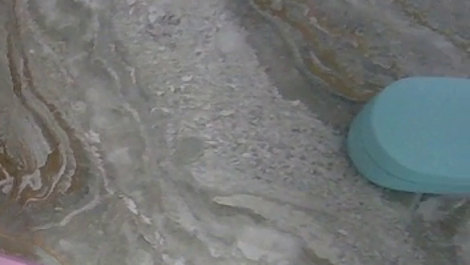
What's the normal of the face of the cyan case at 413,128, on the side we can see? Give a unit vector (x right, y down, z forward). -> (0.24, -0.41, -0.88)
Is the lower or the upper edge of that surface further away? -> The upper edge.
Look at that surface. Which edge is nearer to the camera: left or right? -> The left edge.
